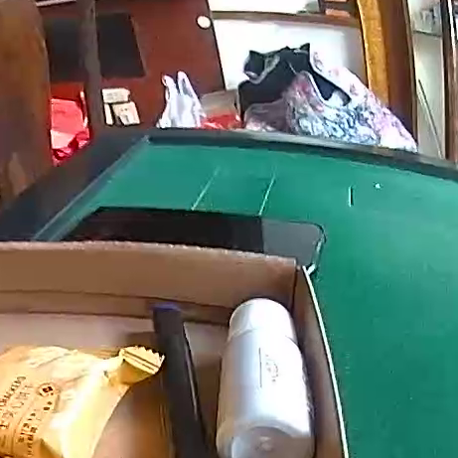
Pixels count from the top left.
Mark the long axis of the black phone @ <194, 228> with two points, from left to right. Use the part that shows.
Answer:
<63, 223> and <324, 245>
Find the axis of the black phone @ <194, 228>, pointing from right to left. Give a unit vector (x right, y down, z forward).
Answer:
(-0.96, -0.05, 0.27)
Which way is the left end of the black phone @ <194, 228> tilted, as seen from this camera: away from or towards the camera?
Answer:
away
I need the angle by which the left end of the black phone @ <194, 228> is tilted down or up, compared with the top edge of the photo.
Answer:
5 deg up
